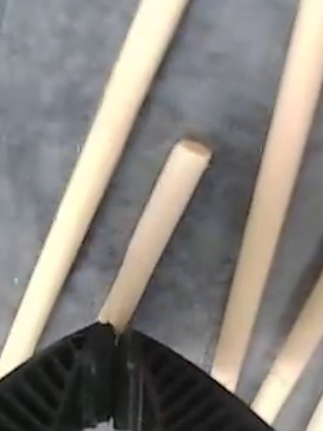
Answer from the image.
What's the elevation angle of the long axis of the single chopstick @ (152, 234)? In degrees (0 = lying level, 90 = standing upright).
3°.
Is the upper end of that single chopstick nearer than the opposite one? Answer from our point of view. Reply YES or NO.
YES
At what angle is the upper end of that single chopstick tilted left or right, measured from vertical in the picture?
Right by 25°.
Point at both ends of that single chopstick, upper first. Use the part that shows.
(196, 141) and (107, 328)
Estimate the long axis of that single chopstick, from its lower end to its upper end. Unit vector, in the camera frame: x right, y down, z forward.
[0.35, -0.74, -0.57]
